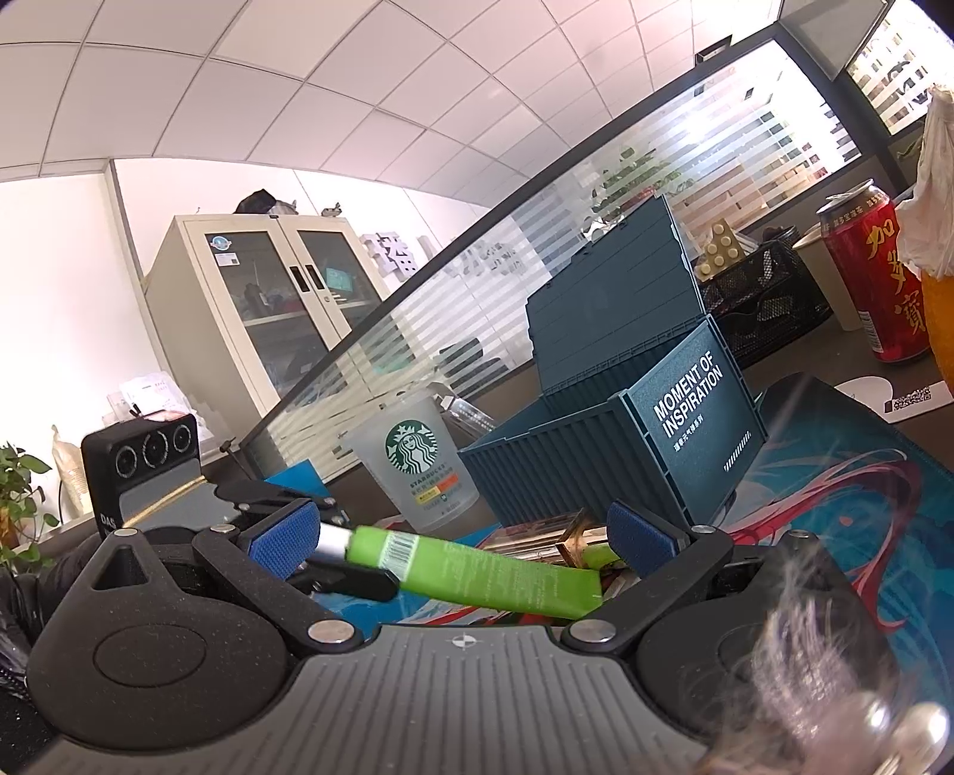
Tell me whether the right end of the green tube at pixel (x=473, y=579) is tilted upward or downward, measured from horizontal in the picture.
Downward.
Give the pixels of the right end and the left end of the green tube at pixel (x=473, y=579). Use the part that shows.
(x=601, y=605) and (x=347, y=542)
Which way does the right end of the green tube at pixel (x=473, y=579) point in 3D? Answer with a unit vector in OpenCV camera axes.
(0.97, 0.24, -0.06)
